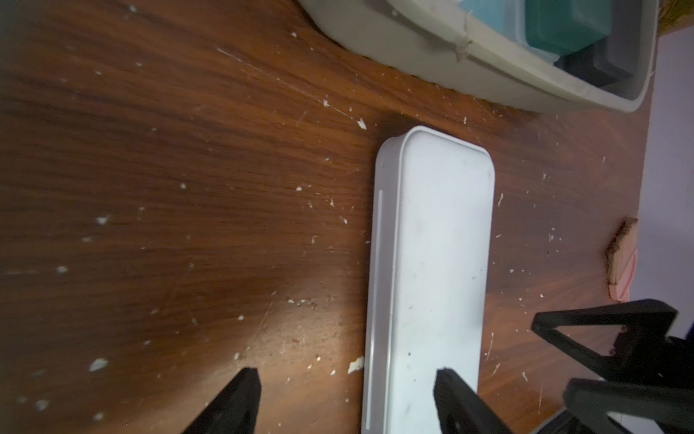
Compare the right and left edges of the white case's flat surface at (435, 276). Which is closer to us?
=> left
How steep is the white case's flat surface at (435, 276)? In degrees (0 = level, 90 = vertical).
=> 1°
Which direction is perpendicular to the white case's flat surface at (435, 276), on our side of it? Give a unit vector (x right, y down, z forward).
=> [0.50, 0.02, -0.87]
